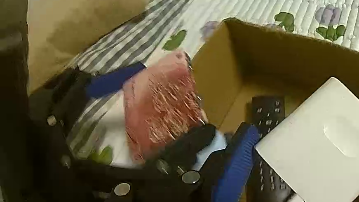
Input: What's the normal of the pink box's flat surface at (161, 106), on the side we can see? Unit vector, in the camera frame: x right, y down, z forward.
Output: [-0.48, -0.44, -0.76]
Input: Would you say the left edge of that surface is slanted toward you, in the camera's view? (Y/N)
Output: N
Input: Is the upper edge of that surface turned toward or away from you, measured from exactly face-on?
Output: away
